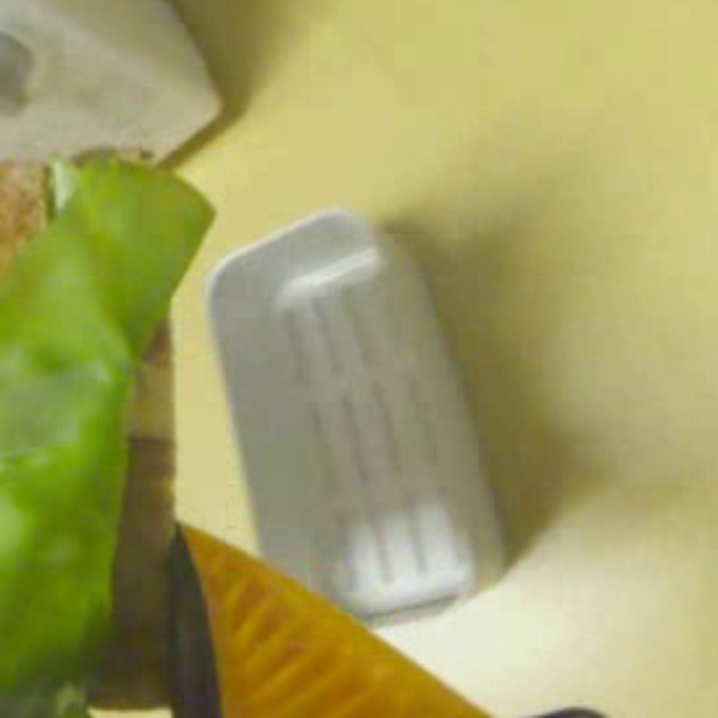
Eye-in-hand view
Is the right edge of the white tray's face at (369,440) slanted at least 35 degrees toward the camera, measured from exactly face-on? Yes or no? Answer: No
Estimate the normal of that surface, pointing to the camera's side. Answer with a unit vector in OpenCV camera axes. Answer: [-0.28, -0.17, -0.95]
